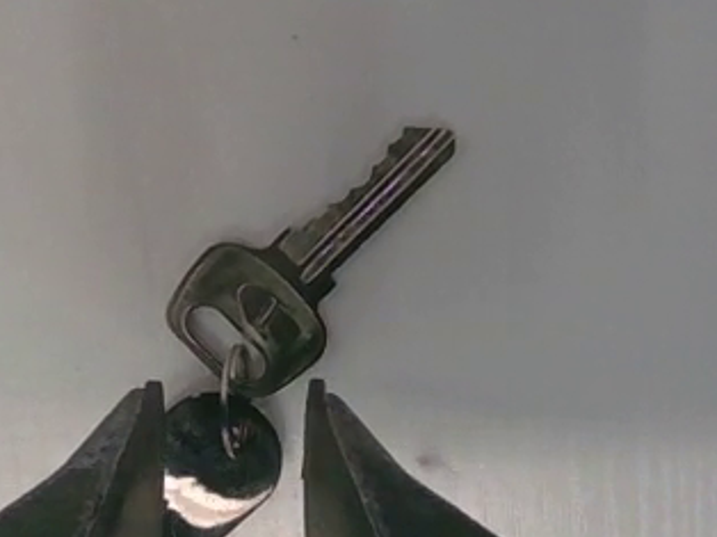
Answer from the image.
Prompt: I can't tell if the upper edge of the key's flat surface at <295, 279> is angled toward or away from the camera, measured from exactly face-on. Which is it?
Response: Toward the camera.

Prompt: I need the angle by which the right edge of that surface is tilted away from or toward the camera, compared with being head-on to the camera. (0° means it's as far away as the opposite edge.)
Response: Toward the camera by 6 degrees.

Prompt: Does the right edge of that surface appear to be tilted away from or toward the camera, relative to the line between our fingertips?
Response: Toward the camera.

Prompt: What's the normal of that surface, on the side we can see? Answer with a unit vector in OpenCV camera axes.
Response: [-0.05, 0.18, -0.98]

